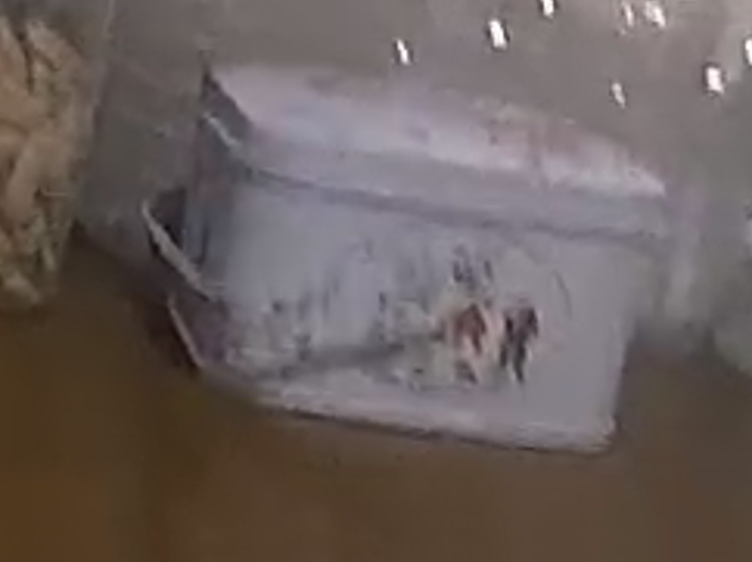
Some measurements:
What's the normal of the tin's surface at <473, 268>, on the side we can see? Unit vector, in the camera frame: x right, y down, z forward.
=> (0.29, 0.26, -0.92)
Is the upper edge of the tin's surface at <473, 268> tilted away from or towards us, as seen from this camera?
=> towards
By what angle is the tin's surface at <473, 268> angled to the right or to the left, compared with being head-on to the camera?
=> right by 20°
